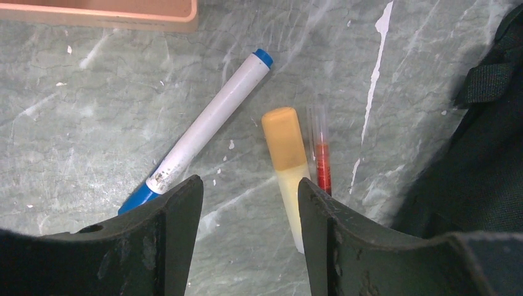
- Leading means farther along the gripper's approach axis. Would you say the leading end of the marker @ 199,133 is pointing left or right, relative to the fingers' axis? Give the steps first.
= Ends: upper 267,53; lower 127,220
Axis, lower to upper (right, down, forward): [0.65, -0.75, -0.06]
Fingers: [0.01, -0.77, 0.64]
Result: Right
